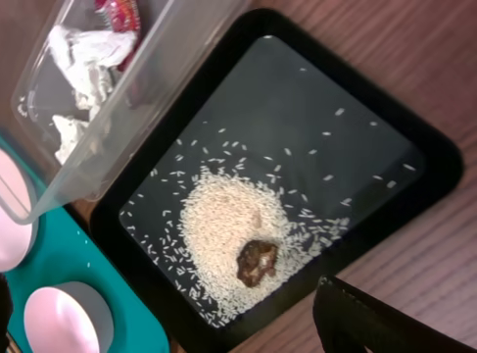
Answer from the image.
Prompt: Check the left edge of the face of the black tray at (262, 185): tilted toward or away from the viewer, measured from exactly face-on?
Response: away

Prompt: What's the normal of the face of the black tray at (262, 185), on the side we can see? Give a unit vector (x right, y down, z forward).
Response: x=-0.25, y=0.13, z=-0.96

